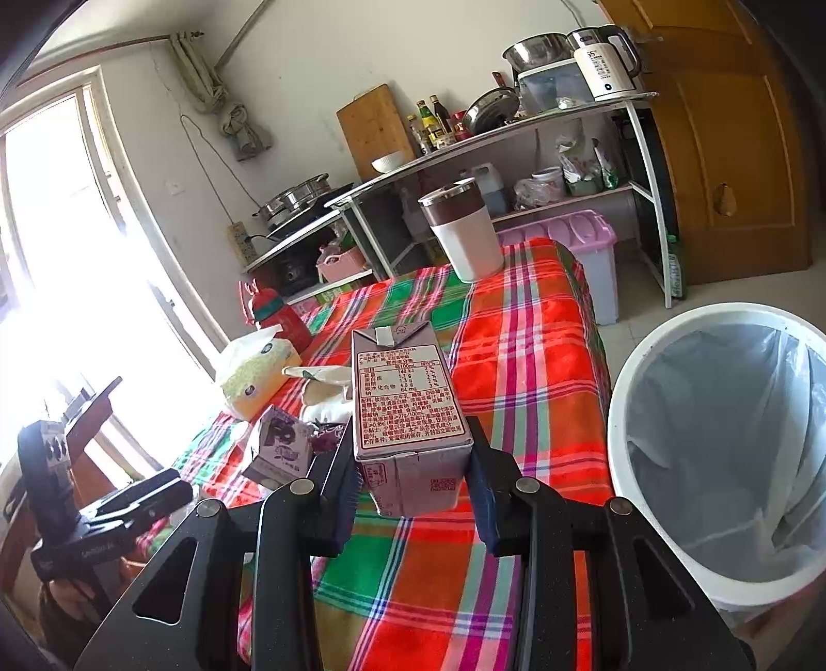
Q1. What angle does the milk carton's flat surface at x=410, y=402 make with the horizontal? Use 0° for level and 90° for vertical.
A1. 21 degrees

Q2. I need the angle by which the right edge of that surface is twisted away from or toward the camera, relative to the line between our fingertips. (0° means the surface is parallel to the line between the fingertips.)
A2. 6 degrees toward the camera

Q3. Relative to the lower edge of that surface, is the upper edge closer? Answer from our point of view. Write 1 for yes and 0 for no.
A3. 0

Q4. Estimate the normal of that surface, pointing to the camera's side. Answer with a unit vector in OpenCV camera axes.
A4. x=-0.09, y=-0.77, z=-0.63

